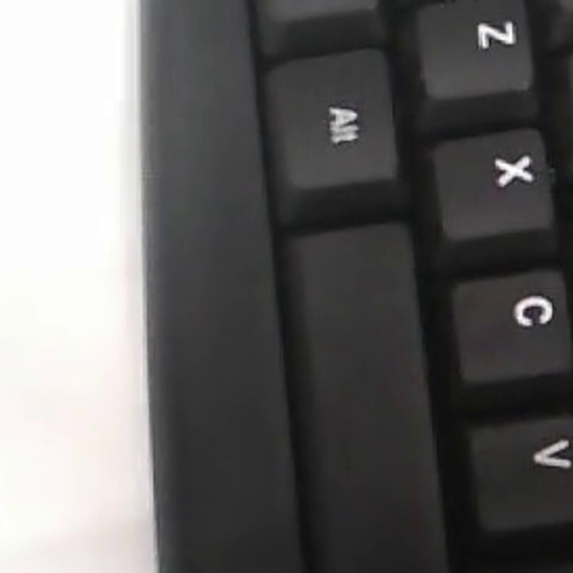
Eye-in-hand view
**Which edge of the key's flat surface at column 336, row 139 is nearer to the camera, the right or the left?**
right

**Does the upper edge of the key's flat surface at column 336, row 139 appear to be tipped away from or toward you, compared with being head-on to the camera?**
away

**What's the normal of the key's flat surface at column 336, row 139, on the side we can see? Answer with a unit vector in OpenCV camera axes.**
(-0.35, -0.29, -0.89)

